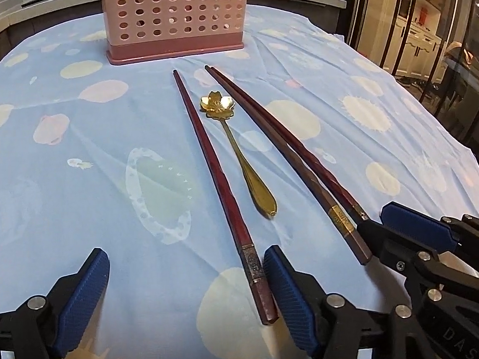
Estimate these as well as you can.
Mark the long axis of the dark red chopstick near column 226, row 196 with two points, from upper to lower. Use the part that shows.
column 174, row 70 and column 271, row 323
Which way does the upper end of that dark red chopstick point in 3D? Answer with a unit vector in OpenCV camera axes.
[-0.34, -0.73, 0.59]
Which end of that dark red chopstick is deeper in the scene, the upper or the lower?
upper
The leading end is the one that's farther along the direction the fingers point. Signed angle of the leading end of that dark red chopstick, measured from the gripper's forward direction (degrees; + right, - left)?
-14
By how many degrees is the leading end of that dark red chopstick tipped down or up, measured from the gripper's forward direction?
33° up
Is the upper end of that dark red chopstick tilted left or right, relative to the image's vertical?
left
